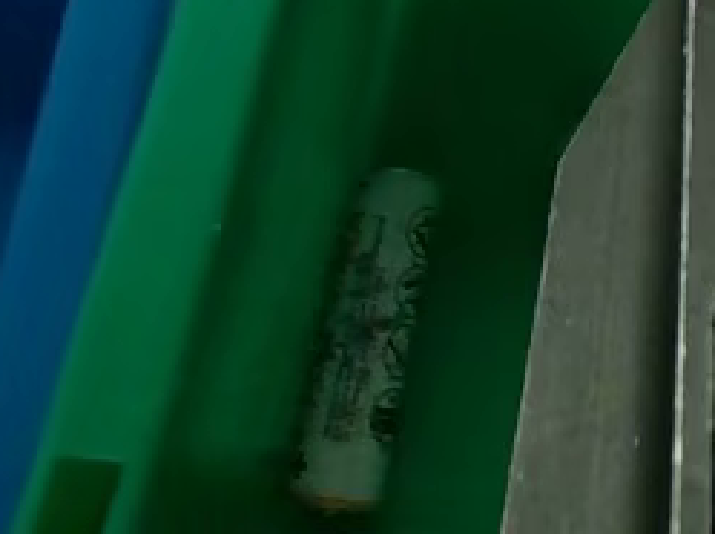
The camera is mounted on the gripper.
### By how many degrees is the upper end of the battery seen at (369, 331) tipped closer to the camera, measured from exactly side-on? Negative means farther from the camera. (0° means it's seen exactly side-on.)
-2

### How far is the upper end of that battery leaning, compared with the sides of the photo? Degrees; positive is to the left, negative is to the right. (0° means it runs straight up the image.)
-11

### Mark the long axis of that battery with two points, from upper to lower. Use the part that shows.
(402, 169) and (332, 512)

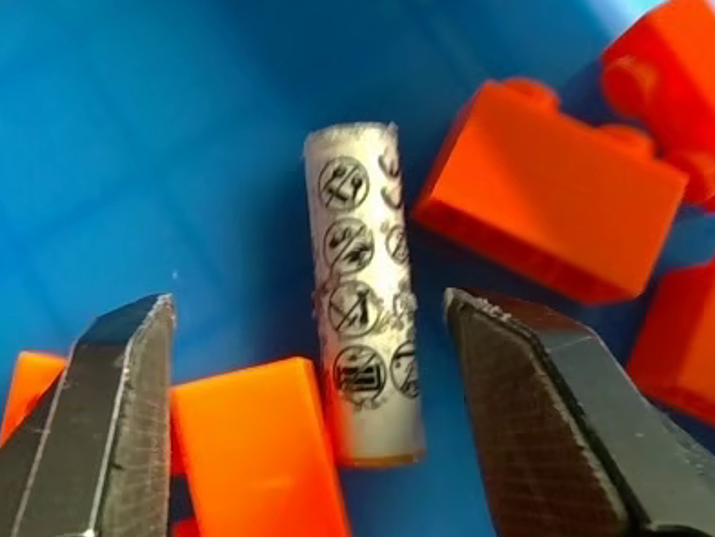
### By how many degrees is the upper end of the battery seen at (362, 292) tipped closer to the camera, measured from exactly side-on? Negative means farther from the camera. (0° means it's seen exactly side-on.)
-5

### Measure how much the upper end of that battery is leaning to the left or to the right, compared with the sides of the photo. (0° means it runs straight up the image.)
To the left by 7 degrees.

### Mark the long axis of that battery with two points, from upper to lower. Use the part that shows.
(342, 125) and (383, 465)

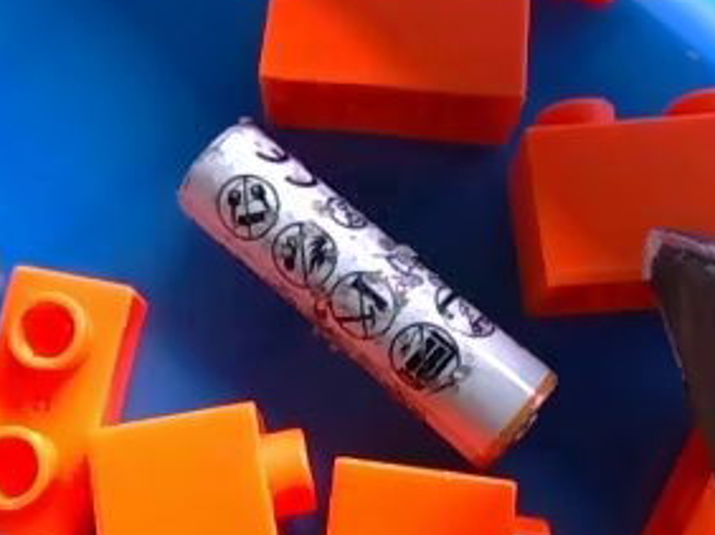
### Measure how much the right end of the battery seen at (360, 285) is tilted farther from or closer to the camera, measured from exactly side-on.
Closer to the camera by 8 degrees.

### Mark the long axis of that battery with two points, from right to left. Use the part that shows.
(525, 428) and (204, 151)

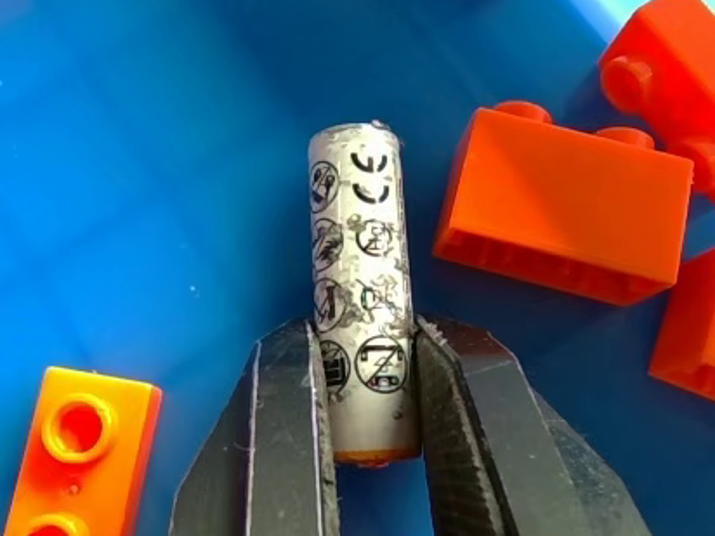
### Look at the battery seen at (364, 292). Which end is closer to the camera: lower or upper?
The lower end.

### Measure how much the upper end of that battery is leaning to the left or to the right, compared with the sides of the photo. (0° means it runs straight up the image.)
To the left by 4 degrees.

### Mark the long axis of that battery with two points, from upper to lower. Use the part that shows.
(353, 123) and (375, 463)

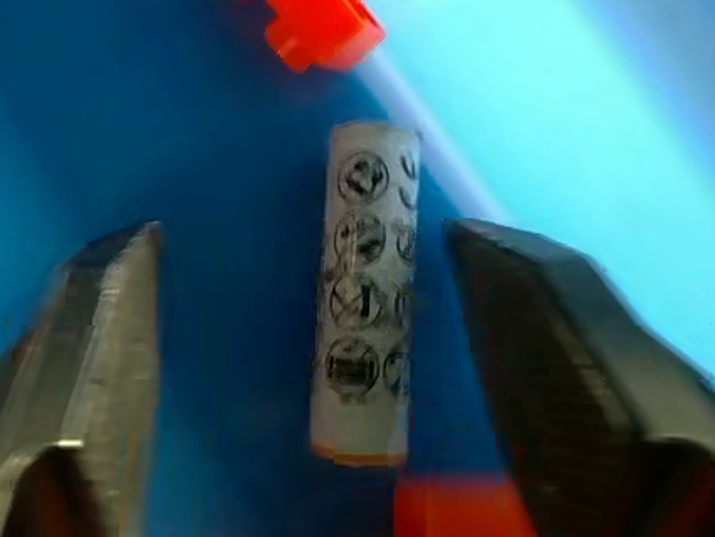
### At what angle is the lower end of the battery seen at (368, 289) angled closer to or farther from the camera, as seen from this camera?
Closer to the camera by 6 degrees.

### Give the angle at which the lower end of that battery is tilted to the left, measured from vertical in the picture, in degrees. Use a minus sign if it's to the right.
2

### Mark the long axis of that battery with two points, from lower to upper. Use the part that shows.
(361, 466) and (373, 121)

